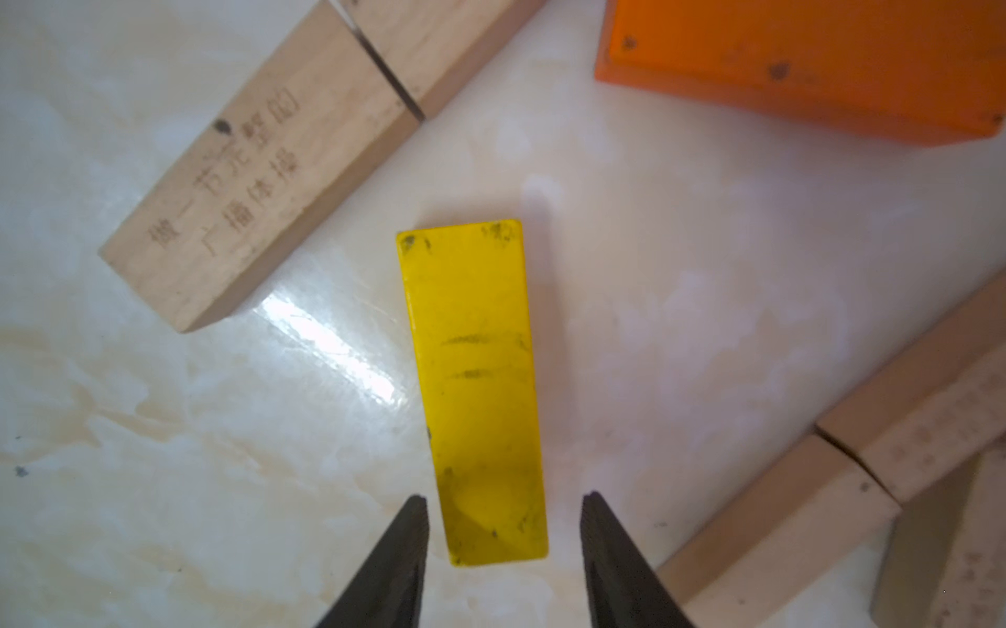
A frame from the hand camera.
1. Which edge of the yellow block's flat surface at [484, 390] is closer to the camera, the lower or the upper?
The upper edge
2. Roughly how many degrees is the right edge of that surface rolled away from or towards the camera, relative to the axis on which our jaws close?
2 degrees away from the camera
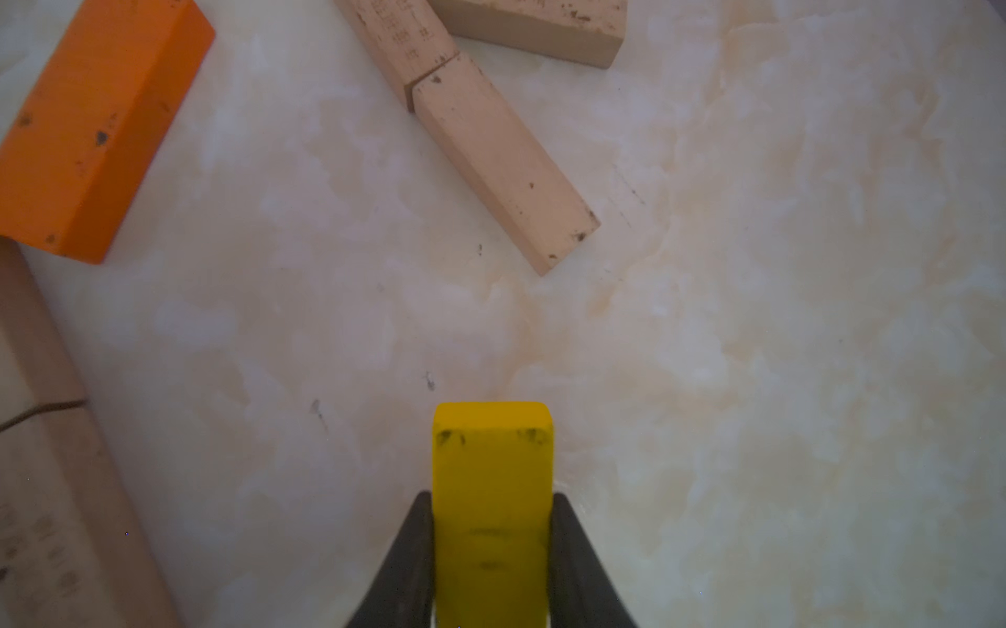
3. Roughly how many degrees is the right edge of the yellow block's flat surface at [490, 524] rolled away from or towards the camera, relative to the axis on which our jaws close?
2 degrees away from the camera
